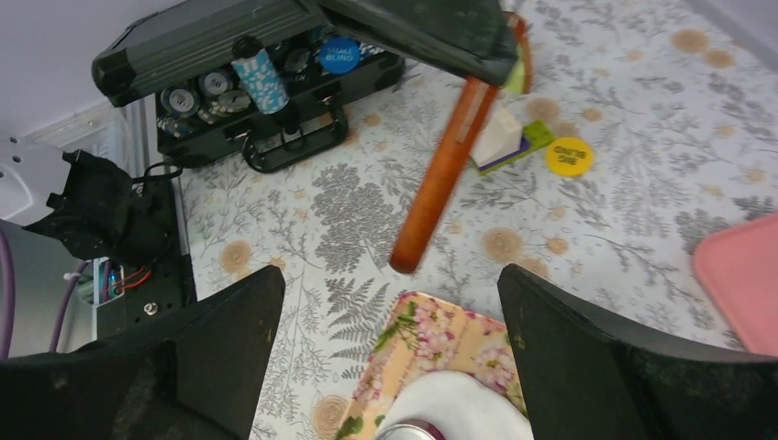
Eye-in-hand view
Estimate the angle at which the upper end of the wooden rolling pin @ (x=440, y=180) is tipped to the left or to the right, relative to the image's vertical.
right by 24°
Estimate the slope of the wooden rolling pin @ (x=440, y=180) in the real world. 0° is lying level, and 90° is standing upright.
27°
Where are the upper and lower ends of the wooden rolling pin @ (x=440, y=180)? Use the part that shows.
(x=485, y=82) and (x=399, y=272)
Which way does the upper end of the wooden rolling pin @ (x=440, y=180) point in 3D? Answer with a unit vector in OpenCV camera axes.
[0.40, -0.90, -0.16]
